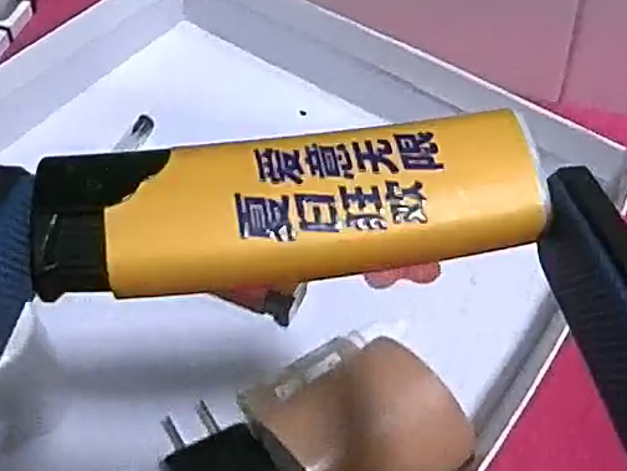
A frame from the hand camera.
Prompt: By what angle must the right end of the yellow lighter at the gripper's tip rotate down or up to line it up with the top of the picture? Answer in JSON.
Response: {"turn": "down", "degrees": 7}

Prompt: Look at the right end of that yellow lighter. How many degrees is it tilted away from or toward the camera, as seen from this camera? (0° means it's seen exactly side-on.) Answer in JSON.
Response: {"direction": "away", "degrees": 4}

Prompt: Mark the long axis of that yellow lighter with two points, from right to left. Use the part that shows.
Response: (543, 172) and (34, 236)

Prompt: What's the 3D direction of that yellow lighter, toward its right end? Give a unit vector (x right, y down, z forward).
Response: x=0.99, y=-0.14, z=0.09

